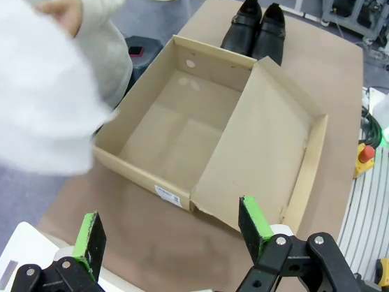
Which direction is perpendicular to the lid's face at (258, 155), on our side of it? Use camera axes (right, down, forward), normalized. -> (0.47, -0.12, -0.88)
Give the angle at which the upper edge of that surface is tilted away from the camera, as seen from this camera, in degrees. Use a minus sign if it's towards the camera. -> 7
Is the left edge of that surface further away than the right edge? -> No.
